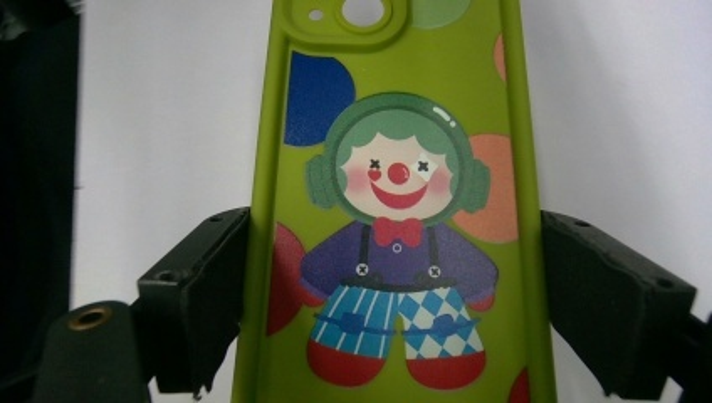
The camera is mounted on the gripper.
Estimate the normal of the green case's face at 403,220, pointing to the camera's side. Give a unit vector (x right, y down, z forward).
x=0.01, y=-0.27, z=-0.96
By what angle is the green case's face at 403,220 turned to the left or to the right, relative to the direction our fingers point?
0°
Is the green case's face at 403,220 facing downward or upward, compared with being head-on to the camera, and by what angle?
13° upward
